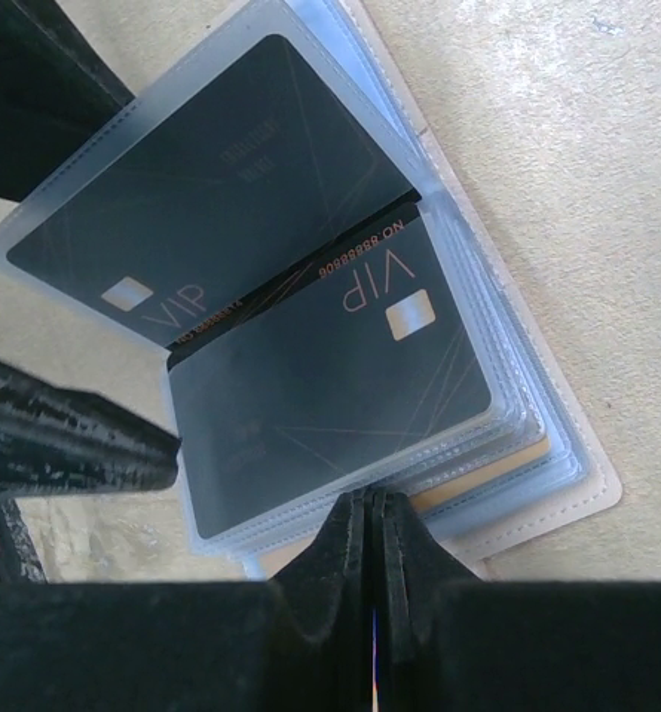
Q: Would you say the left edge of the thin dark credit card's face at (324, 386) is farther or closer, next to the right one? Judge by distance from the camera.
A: Farther.
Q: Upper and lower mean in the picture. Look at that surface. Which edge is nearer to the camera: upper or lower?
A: Lower.
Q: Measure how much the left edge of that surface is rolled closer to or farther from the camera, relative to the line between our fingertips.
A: 30 degrees farther.
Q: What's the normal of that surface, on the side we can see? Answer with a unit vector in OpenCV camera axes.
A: x=-0.55, y=-0.23, z=-0.80
